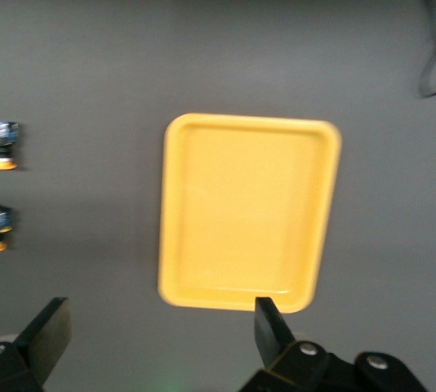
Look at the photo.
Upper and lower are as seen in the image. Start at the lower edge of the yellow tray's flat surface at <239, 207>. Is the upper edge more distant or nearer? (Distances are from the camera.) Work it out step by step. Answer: Normal (right, down, forward): x=0.08, y=0.26, z=-0.96
Result: Nearer
